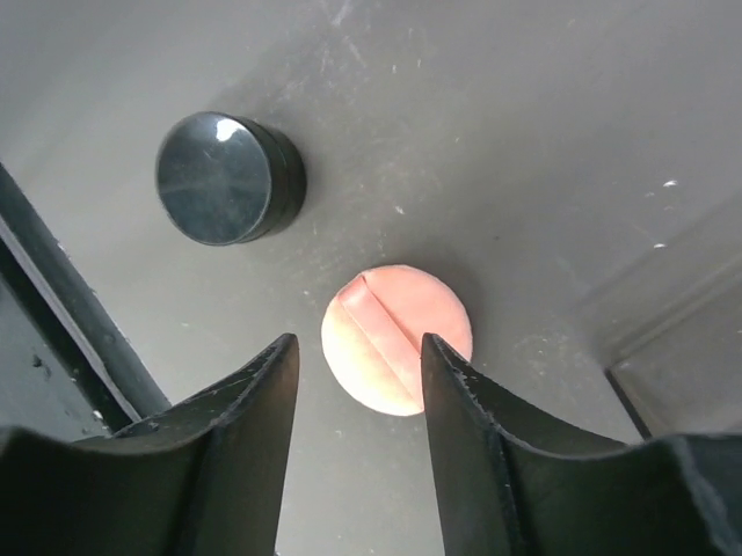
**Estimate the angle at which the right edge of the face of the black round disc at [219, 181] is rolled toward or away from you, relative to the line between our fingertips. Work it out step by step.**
Normal (right, down, forward): x=-0.18, y=0.19, z=-0.96
Line between the fingertips: x=1.00, y=0.01, z=0.01
Result: 11 degrees toward

